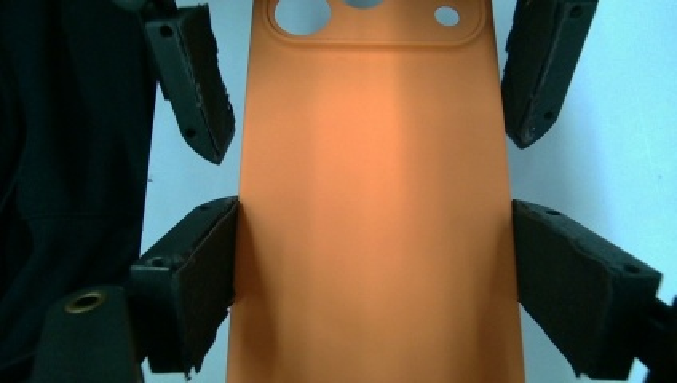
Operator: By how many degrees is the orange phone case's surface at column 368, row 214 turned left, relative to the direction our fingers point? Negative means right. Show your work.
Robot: Normal (right, down, forward): [0.00, -0.21, -0.98]
Fingers: [0.00, -0.31, 0.95]
Result: 0
